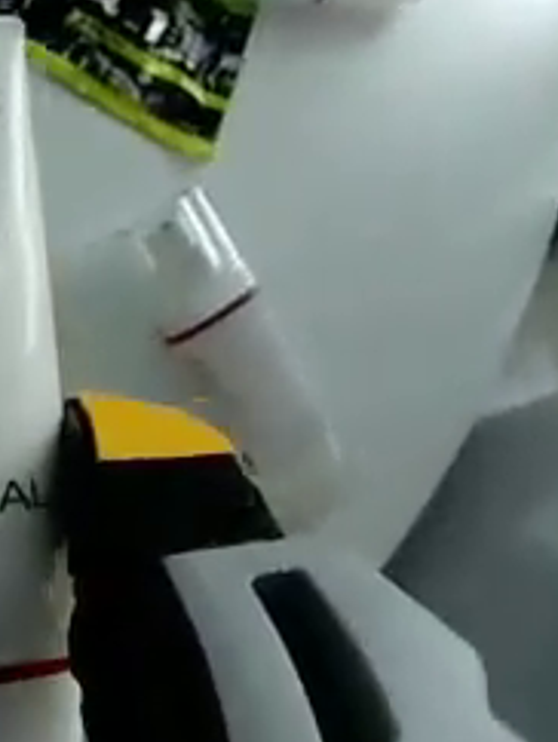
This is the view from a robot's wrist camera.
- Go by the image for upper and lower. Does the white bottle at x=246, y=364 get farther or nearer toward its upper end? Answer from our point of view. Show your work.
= Ends: upper x=160, y=211; lower x=323, y=519
Axis, lower to upper (right, down, forward): x=-0.49, y=-0.85, z=-0.20
Result: Nearer
